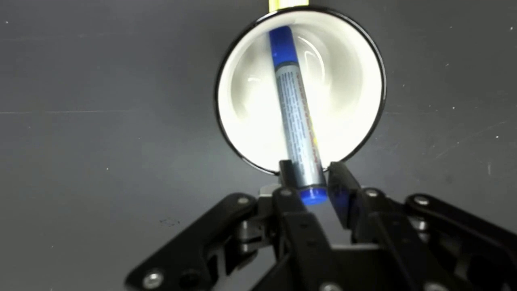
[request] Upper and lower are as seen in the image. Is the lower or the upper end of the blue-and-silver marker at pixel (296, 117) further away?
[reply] Upper.
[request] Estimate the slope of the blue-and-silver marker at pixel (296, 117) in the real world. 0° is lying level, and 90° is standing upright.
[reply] 41°.
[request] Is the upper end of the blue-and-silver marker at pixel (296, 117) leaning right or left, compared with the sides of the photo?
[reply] Left.
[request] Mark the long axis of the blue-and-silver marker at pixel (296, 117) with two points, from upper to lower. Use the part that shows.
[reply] (277, 27) and (315, 203)
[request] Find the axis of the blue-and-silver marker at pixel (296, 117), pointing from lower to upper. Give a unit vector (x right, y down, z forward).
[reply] x=-0.15, y=-0.93, z=0.33
